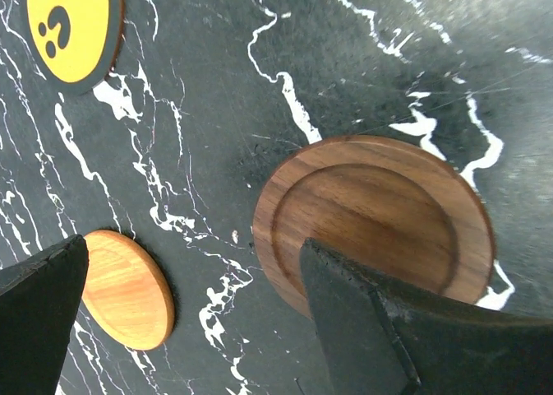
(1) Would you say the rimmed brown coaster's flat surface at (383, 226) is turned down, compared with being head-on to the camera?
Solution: Yes.
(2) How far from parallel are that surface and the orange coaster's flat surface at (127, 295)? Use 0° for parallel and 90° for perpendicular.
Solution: 1°.
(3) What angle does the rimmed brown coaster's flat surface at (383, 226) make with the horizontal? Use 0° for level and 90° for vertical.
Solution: 1°.
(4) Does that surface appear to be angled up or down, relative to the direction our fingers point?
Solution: Up.
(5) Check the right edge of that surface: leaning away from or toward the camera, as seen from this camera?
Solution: Toward the camera.
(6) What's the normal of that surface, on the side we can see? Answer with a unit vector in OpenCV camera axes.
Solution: x=-0.37, y=0.31, z=-0.88
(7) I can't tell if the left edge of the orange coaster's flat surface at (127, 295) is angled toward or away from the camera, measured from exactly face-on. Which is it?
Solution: Away from the camera.
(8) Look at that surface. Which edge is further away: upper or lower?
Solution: The lower edge.
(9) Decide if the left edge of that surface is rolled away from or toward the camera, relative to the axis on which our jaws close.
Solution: Away from the camera.
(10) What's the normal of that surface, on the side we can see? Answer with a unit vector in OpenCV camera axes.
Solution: x=-0.37, y=0.30, z=-0.88
